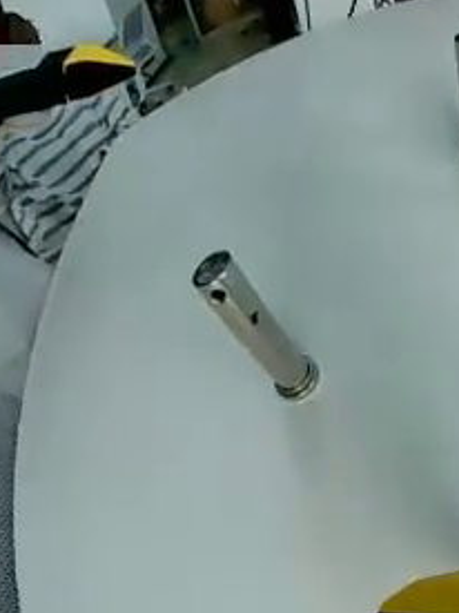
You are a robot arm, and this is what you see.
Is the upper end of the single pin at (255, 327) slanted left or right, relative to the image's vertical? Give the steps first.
Ends: upper (204, 259); lower (311, 393)
Result: Left.
